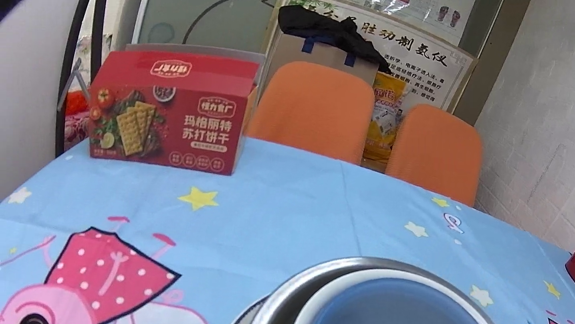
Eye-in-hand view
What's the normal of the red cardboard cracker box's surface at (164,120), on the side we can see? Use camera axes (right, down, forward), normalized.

(0.00, 0.36, -0.93)

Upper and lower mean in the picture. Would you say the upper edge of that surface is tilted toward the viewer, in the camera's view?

yep

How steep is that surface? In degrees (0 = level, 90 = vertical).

89°

